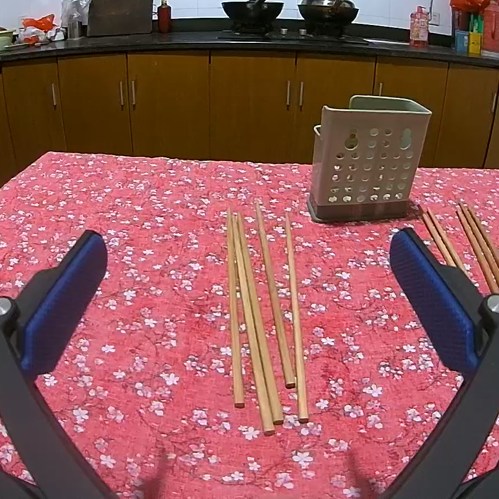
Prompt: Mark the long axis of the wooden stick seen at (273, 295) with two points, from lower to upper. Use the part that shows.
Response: (291, 388) and (256, 200)

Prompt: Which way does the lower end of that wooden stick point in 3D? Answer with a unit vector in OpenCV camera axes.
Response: x=0.07, y=0.63, z=-0.77

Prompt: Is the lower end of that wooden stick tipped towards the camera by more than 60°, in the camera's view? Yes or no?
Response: No

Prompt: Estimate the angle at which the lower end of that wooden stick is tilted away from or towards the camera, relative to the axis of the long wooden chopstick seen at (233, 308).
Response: 1° away

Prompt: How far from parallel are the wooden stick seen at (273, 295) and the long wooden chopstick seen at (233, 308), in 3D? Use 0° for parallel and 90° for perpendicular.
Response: 1°

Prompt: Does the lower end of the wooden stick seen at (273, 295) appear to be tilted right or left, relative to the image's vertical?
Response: Right

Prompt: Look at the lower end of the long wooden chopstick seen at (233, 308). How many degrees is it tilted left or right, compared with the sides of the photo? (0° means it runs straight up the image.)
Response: 3° right

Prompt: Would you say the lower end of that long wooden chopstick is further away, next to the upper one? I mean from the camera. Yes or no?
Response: No

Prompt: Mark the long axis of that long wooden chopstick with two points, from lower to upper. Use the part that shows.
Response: (239, 407) and (229, 207)

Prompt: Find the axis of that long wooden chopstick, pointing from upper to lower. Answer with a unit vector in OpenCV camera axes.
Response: x=0.07, y=0.62, z=-0.78

